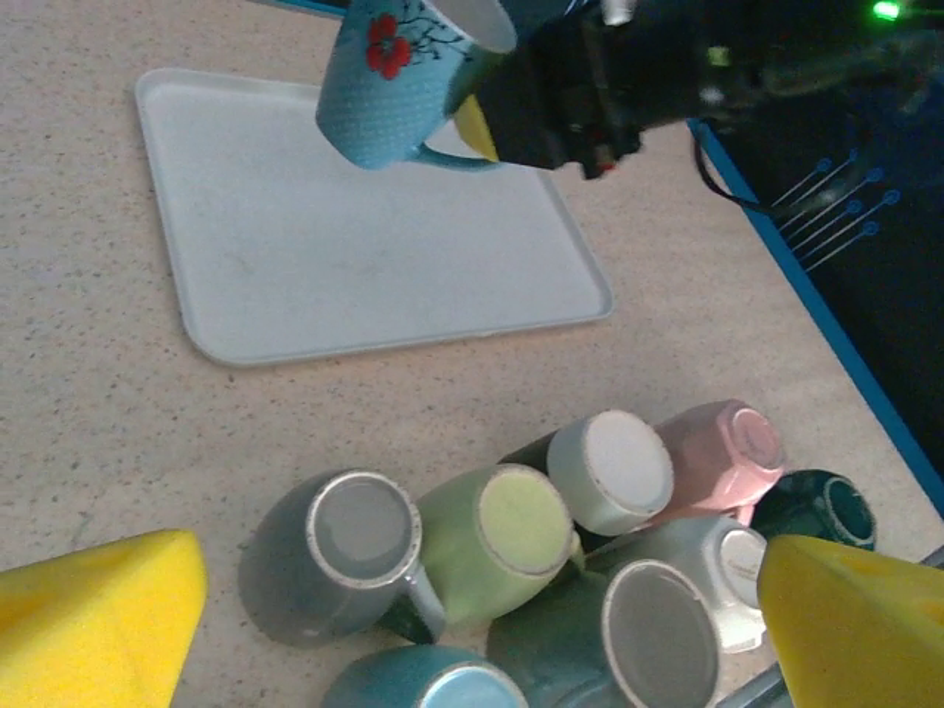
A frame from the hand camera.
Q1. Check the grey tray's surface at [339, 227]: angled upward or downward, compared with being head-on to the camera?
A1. up

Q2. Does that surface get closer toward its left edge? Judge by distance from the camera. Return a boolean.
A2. true

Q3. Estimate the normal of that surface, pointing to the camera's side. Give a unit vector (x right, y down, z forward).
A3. x=0.44, y=-0.48, z=-0.76

